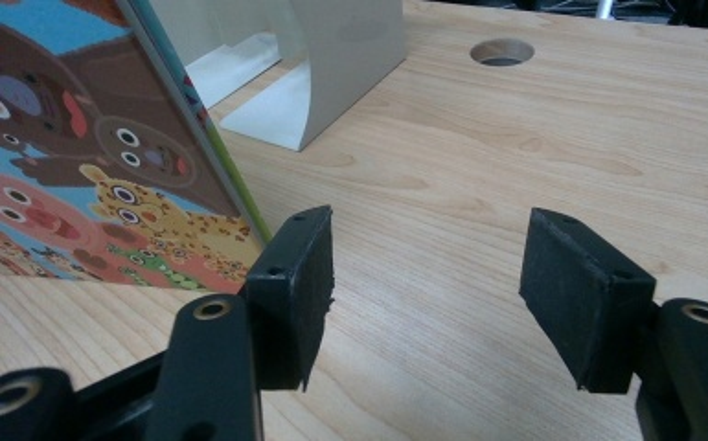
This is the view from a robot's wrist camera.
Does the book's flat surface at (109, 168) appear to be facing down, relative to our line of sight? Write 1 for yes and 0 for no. 1
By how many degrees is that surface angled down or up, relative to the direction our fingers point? Down by 30°.
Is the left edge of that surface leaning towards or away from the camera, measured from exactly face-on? Away.
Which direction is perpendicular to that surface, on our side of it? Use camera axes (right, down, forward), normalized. x=-0.21, y=0.73, z=-0.65
